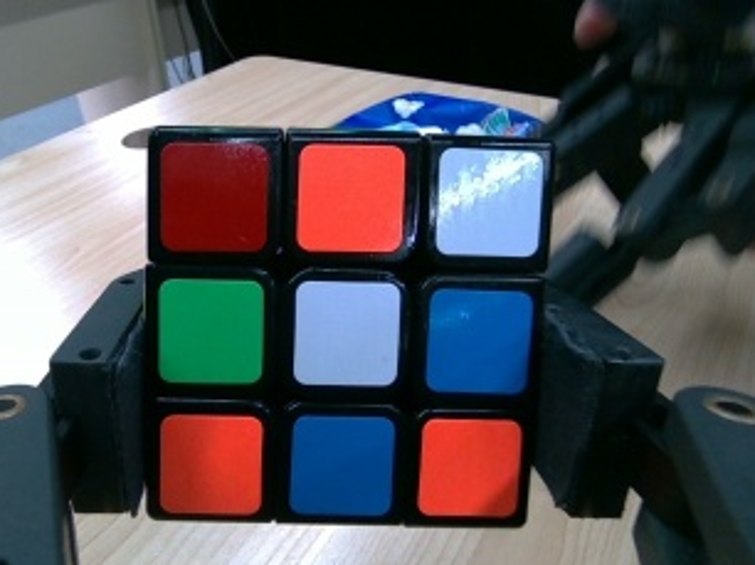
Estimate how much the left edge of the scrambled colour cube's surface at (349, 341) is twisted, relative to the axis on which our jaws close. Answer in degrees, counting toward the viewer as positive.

-1

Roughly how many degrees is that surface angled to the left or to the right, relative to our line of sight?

7 deg right

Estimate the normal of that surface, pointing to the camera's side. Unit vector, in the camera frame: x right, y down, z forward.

[0.17, 0.03, -0.98]

